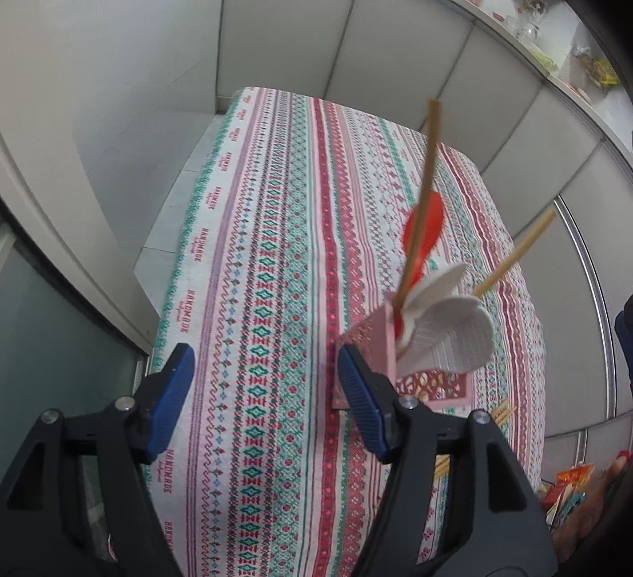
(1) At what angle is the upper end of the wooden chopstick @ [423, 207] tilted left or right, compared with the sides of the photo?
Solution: 11° right
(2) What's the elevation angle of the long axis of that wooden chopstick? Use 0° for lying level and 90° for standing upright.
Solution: 61°
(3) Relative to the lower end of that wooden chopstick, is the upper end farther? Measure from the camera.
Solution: no
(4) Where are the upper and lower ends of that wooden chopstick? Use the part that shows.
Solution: [436, 100] and [395, 314]
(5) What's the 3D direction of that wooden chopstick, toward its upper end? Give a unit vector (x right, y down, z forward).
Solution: [0.09, -0.82, -0.57]
